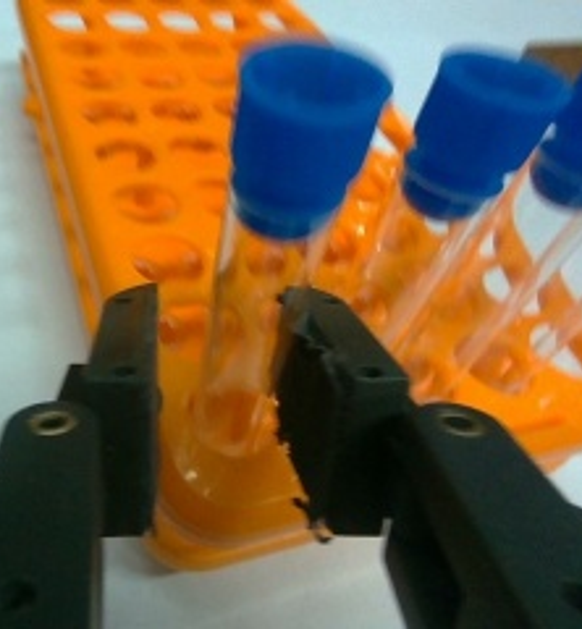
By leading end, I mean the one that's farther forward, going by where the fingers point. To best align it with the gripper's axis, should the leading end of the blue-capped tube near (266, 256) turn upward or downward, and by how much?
turn it 54° upward
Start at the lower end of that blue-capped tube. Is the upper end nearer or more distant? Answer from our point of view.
nearer
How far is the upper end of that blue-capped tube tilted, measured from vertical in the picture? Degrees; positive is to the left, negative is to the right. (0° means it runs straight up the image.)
-14
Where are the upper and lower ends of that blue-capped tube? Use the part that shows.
(319, 42) and (217, 452)
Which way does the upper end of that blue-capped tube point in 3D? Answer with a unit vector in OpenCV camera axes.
x=0.20, y=-0.59, z=-0.78
